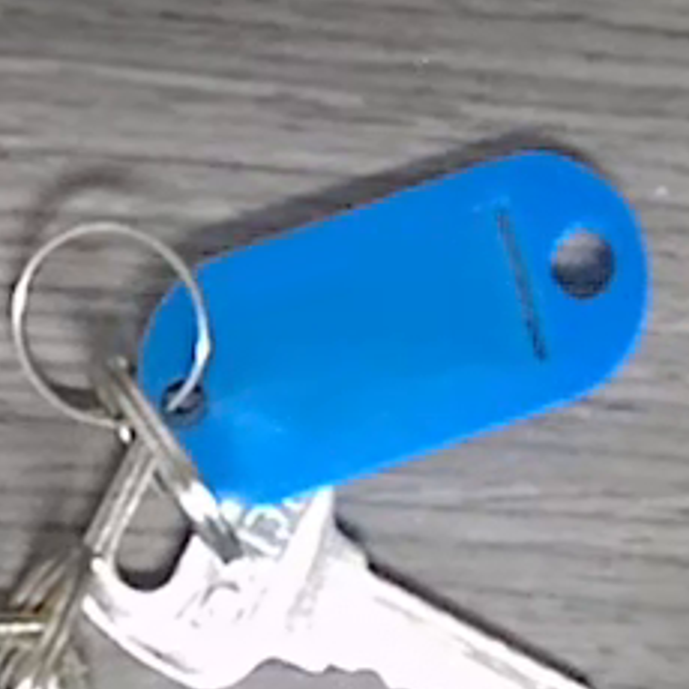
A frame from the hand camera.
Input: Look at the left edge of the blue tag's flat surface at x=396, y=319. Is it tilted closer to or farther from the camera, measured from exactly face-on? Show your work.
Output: Normal (right, down, forward): x=0.23, y=-0.03, z=-0.97
Result: closer
